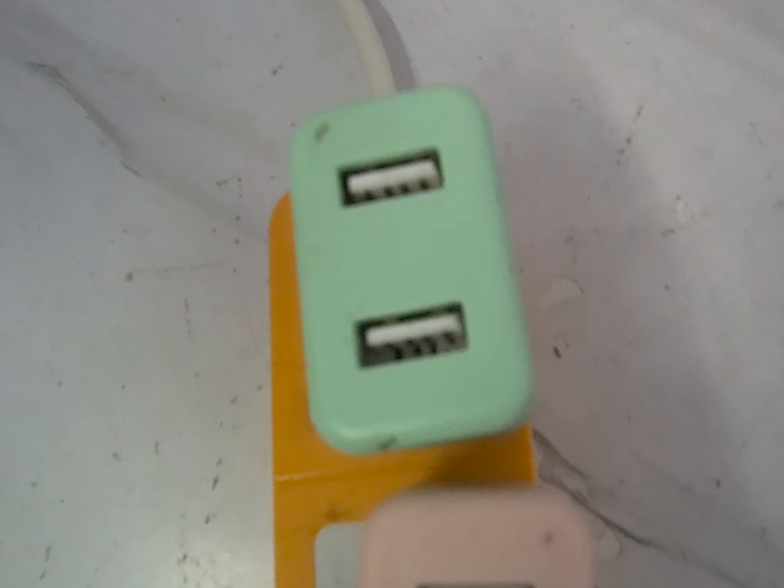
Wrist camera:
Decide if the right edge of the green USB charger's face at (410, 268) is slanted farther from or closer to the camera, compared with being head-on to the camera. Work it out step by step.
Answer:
Normal (right, down, forward): x=-0.22, y=-0.21, z=-0.95
Result: Closer.
